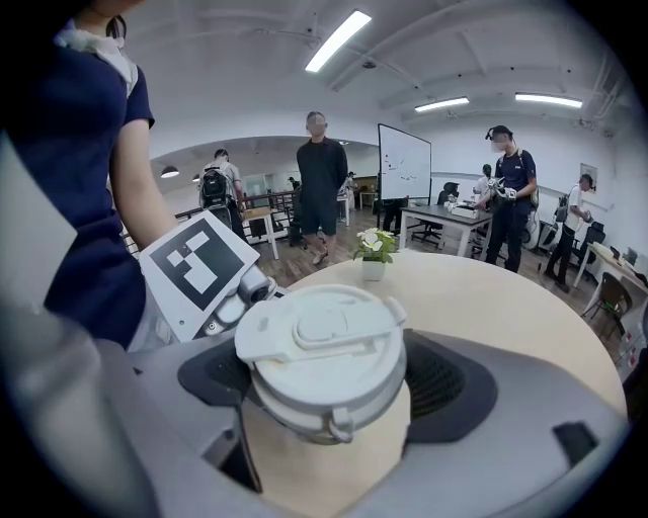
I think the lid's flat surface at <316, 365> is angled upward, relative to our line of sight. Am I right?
Yes
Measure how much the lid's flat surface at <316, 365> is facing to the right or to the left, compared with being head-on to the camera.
4 degrees to the left
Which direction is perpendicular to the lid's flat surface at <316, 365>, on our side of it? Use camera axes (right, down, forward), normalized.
[-0.03, -0.75, -0.66]
